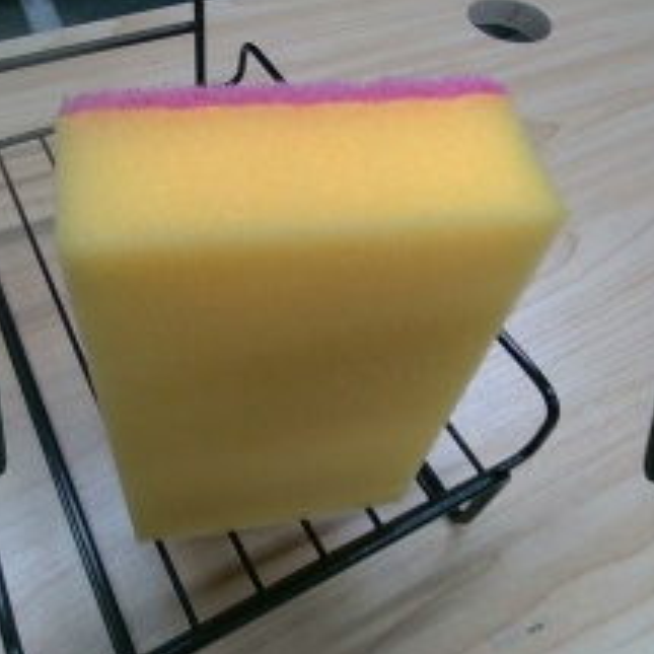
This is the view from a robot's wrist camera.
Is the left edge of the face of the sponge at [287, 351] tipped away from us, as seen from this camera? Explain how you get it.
Normal (right, down, forward): [0.23, 0.80, -0.56]
Result: Nope
